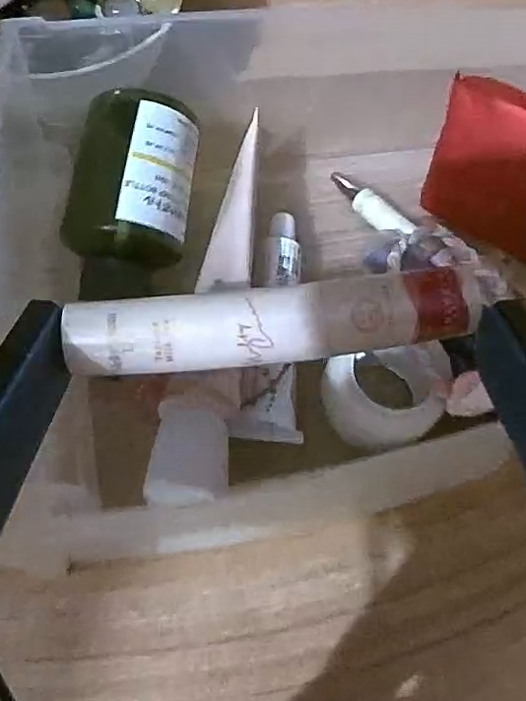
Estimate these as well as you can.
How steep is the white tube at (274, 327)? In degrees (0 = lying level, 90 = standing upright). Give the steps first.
Ends: right (485, 292); left (62, 346)
Axis, left to right (right, down, forward): (0.99, -0.13, 0.06)
Up: (0.08, -0.45, -0.89)
Result: 5°

